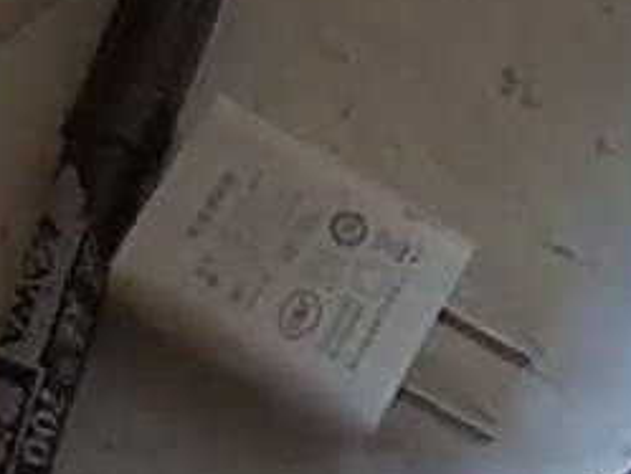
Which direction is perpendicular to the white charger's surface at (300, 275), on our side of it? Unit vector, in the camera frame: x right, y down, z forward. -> [0.08, -0.23, -0.97]
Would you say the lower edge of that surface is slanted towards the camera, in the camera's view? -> Yes
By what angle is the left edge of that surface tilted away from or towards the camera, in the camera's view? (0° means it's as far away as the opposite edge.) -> Towards the camera by 4 deg
